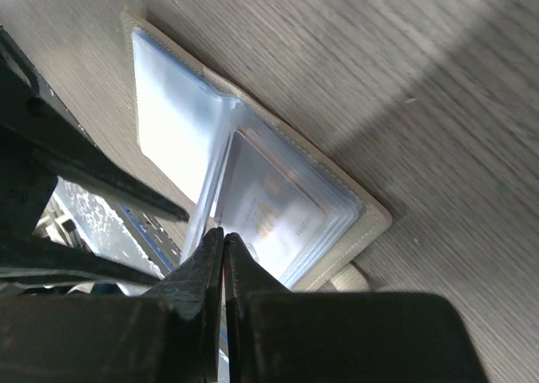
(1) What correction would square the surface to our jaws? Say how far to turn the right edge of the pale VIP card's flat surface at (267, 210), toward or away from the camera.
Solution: Turn it away from the camera by 46 degrees.
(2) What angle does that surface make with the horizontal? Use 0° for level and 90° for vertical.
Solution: 6 degrees.
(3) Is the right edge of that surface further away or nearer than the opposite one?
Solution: Nearer.
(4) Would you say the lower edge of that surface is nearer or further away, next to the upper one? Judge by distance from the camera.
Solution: Further away.
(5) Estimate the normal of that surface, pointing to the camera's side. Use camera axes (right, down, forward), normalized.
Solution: (-0.66, 0.42, -0.63)
